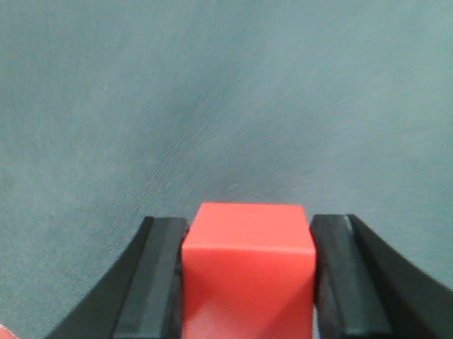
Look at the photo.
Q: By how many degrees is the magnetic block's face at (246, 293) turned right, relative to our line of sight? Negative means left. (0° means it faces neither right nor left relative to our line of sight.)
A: -3
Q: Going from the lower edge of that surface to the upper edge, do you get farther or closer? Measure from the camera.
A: Closer.
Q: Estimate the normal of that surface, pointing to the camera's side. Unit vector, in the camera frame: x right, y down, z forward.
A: (-0.09, 0.38, -0.92)
